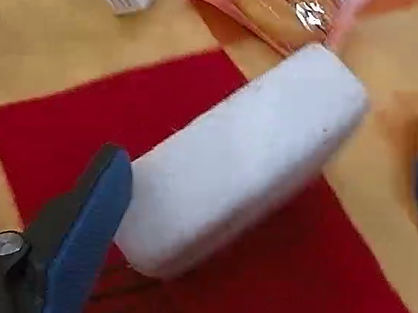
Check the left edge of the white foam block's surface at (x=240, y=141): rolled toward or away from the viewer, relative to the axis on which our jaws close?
Toward.
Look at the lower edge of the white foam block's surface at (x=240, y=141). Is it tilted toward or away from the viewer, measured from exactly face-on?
Toward.
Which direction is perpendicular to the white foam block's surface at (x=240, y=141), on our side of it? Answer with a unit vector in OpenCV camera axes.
[0.06, -0.33, -0.94]
